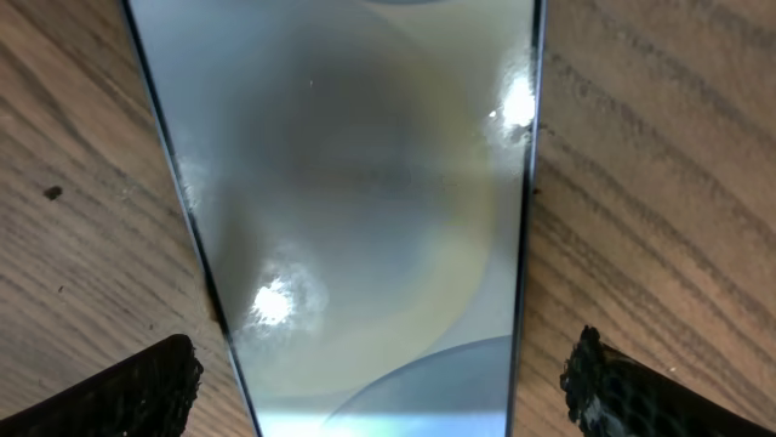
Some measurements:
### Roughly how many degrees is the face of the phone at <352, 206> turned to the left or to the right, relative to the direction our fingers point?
right by 2 degrees

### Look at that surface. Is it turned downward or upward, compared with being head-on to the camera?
down

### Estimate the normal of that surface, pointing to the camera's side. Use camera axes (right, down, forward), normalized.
(0.02, 0.37, -0.93)

